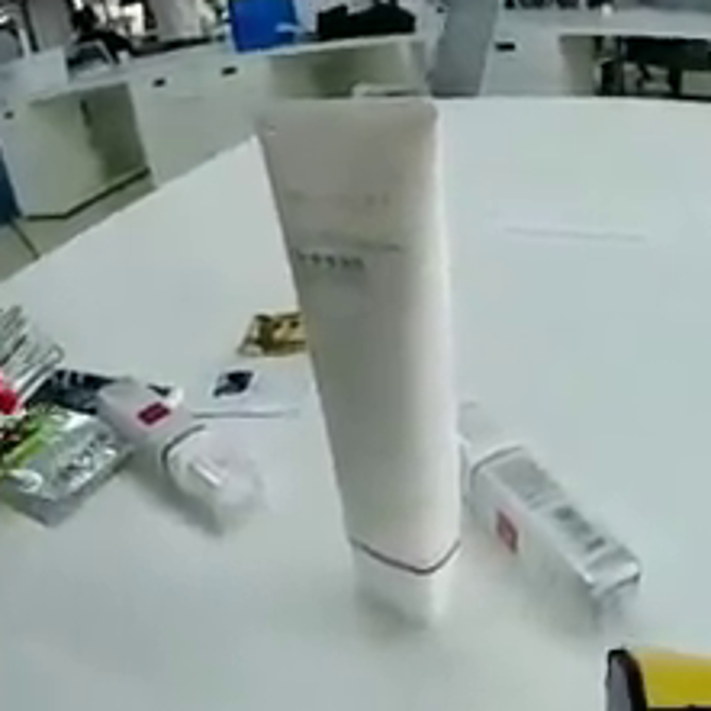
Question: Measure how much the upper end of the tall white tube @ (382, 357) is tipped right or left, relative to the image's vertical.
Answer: left by 7 degrees

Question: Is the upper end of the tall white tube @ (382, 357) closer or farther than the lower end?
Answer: closer

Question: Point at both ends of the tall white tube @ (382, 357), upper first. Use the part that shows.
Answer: (342, 92) and (407, 624)

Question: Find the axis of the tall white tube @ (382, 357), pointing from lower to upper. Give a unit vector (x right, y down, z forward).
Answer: [-0.13, -0.88, -0.45]

